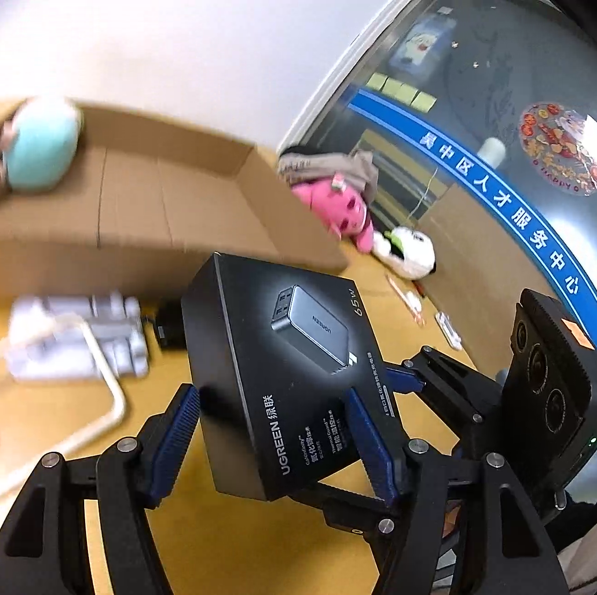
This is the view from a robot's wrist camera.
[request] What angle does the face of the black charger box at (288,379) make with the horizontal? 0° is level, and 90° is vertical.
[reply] 12°.
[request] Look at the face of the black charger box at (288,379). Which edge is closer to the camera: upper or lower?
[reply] Lower.
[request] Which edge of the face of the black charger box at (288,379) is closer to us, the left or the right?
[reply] Left.
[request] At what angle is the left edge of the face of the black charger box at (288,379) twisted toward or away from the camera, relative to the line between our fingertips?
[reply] 31° toward.
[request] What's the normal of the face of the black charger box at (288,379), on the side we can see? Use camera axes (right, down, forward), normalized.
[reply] (0.59, -0.48, -0.65)
